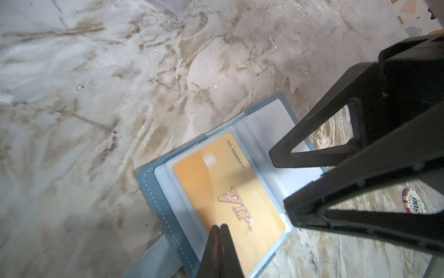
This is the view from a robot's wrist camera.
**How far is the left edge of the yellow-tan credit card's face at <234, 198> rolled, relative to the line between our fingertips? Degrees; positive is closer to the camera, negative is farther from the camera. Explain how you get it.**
Normal (right, down, forward): x=0.35, y=-0.31, z=-0.88
Line between the fingertips: x=1.00, y=0.00, z=0.03
Result: 19

